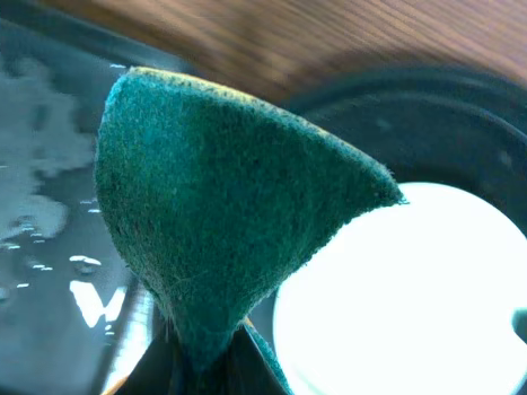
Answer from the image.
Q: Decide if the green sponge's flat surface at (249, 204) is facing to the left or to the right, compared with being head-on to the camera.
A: Right.
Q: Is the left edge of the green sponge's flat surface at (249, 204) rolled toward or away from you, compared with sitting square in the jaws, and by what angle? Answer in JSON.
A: {"direction": "toward", "degrees": 1}
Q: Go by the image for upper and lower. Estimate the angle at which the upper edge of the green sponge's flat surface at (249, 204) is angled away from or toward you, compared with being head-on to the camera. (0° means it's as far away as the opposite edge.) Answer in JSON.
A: {"direction": "toward", "degrees": 7}
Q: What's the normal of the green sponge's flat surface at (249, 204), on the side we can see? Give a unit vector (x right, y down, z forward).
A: [0.19, 0.10, -0.98]
